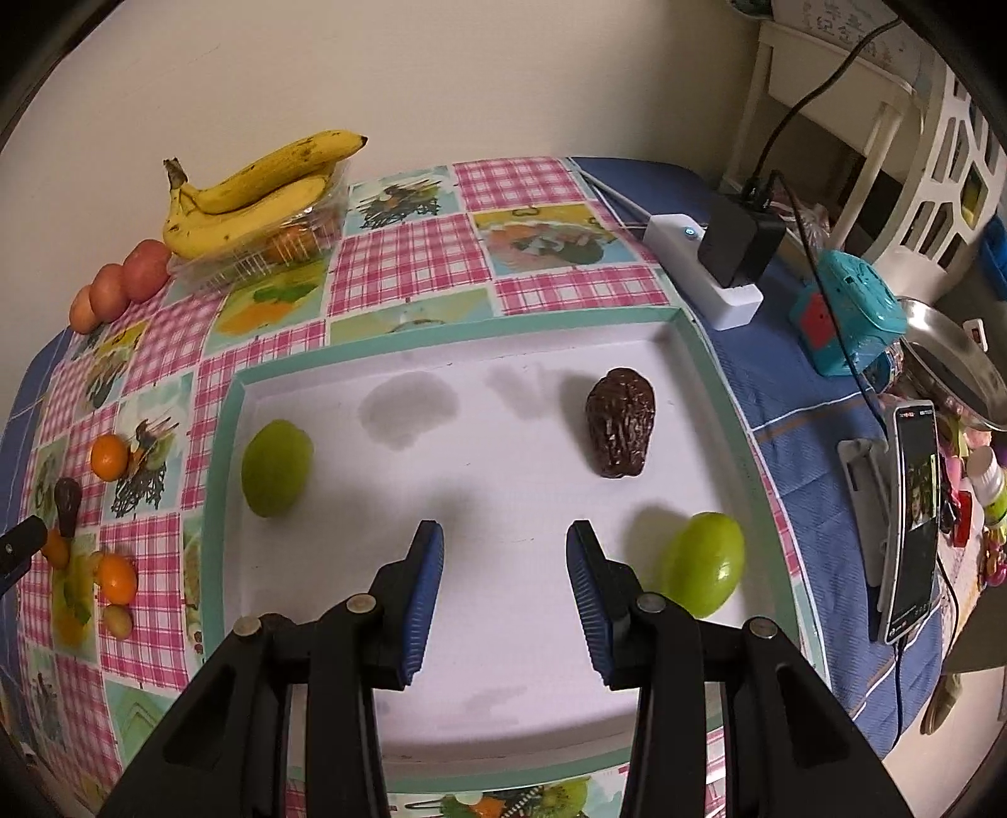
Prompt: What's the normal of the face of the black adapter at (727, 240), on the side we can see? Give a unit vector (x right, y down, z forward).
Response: (-0.94, 0.31, -0.17)

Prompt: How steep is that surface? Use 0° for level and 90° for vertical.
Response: 89°

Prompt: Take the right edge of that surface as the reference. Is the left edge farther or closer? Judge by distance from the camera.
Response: farther

